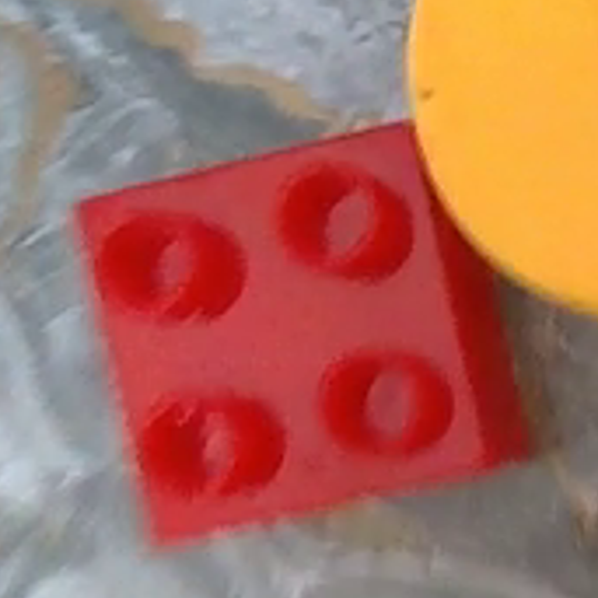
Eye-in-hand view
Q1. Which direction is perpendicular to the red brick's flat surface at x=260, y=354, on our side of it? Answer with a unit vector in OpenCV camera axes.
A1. x=-0.32, y=-0.05, z=-0.95

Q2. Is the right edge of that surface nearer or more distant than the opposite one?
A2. Nearer

